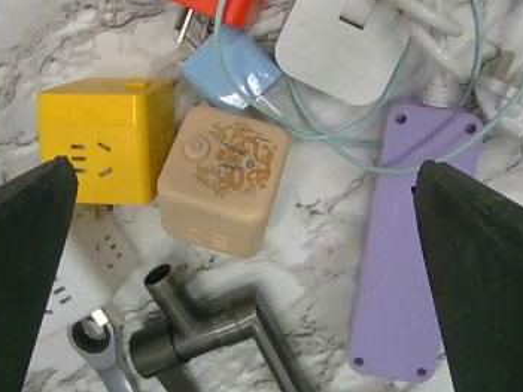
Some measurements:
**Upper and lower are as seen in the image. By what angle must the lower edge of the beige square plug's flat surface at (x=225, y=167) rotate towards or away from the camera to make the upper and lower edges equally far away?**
turn it 27° away from the camera

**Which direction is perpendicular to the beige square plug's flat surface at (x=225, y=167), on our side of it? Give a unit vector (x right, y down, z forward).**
(0.09, -0.41, -0.91)

